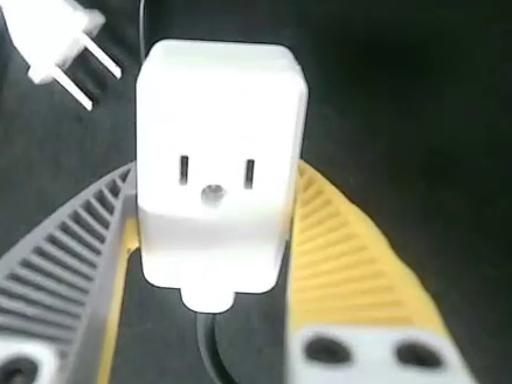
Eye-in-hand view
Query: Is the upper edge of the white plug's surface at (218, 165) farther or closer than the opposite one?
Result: Closer
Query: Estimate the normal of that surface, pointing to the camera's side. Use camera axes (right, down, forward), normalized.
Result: (0.03, 0.49, -0.87)
